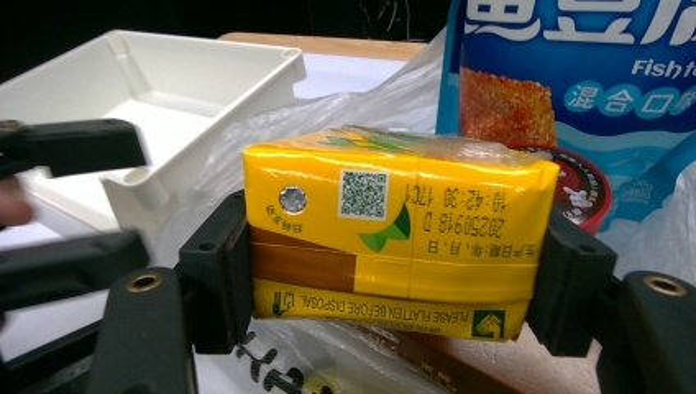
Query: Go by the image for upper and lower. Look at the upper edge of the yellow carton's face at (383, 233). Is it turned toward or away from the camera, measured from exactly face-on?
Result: toward the camera
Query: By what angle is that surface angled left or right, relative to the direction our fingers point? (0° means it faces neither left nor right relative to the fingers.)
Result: 8° left
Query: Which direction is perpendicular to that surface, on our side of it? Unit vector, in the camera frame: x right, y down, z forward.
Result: [-0.13, 0.27, -0.95]
